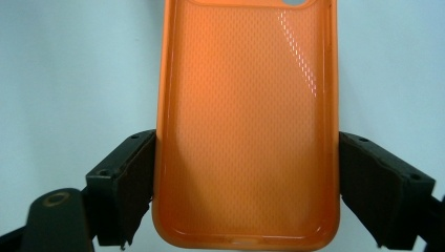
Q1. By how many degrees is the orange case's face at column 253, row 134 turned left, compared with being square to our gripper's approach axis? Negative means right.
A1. 1

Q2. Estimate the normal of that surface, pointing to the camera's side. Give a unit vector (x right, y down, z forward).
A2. [0.00, -0.09, -1.00]

